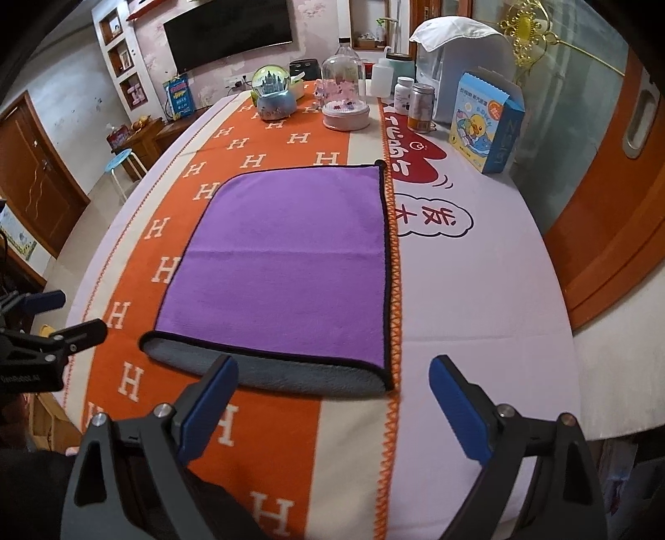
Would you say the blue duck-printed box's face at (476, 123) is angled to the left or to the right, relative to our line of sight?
Left
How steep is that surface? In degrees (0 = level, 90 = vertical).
90 degrees
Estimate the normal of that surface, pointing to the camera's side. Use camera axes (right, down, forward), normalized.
[-0.96, 0.27, -0.10]
